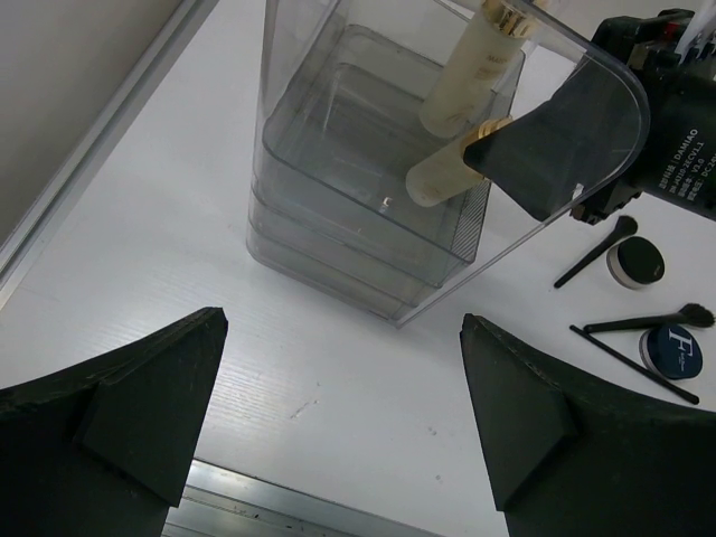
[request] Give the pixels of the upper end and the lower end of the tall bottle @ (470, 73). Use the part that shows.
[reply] (515, 4) and (432, 133)
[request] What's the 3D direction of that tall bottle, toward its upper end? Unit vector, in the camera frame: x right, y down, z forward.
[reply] (0.25, -0.35, -0.90)
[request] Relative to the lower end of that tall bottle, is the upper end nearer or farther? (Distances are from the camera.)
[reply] nearer
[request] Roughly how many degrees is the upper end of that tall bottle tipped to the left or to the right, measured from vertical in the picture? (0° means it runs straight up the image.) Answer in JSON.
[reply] {"direction": "right", "degrees": 33}
